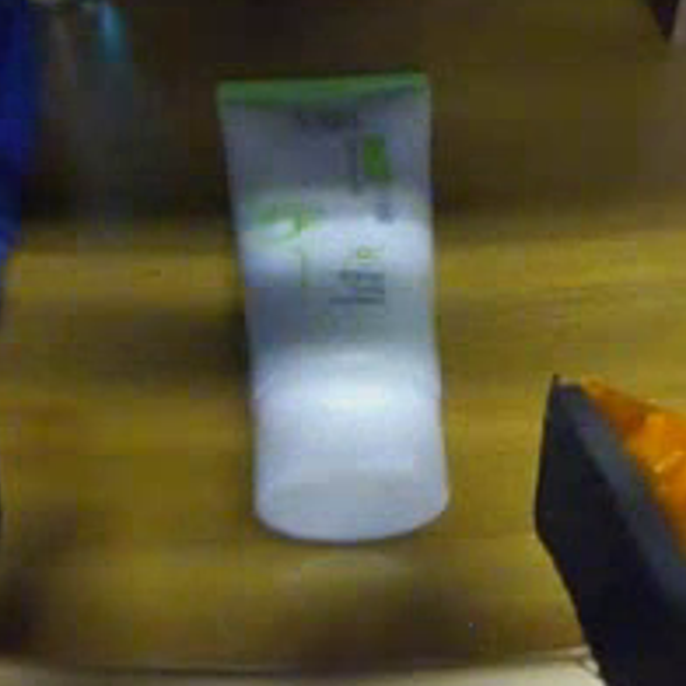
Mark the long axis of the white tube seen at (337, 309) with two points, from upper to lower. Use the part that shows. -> (311, 77) and (361, 539)
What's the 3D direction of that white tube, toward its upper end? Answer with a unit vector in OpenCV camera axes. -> x=-0.08, y=-0.82, z=0.56
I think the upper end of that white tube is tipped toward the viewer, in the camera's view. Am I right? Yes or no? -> no
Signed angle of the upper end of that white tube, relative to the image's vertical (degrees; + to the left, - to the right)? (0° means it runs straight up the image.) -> 6
